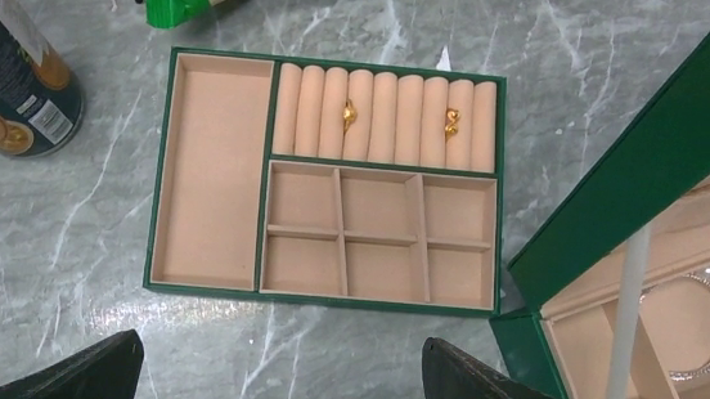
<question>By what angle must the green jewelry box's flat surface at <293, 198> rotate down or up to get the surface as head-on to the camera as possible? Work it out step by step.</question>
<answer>Normal (right, down, forward): x=0.12, y=-0.27, z=-0.95
Result: turn it down by 16°</answer>
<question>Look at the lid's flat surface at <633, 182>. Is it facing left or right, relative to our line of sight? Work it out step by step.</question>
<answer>Normal (right, down, forward): x=-0.96, y=0.22, z=-0.18
Result: left</answer>
